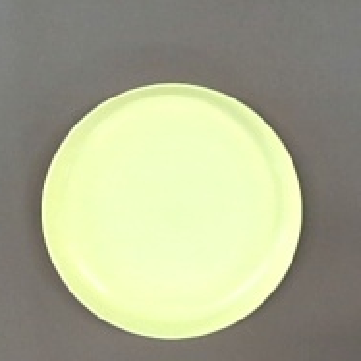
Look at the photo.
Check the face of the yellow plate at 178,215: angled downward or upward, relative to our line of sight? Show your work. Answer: Normal (right, down, forward): [0.01, 0.13, -0.99]
Result: Down
